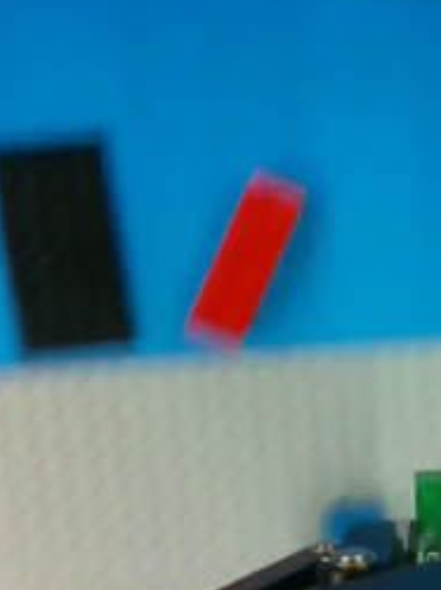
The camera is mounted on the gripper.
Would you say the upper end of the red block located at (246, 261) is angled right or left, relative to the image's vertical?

Right

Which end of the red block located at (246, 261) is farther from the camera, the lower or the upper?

Lower

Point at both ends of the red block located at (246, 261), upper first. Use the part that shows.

(283, 178) and (207, 344)

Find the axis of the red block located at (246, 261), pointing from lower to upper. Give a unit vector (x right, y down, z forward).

x=0.40, y=-0.90, z=-0.18

